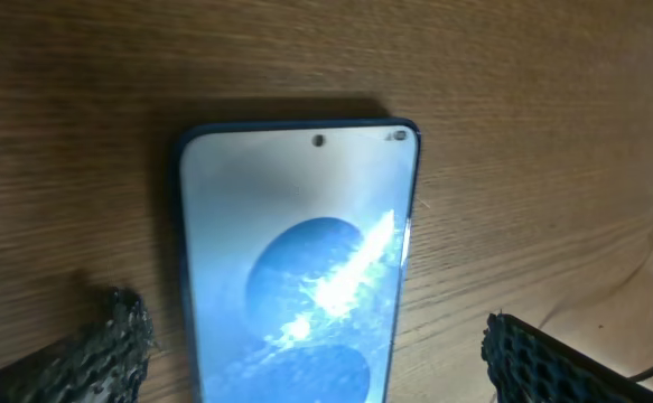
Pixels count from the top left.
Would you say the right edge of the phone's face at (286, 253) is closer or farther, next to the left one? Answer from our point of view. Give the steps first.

Normal (right, down, forward): [0.48, 0.30, -0.82]
Result: Farther.

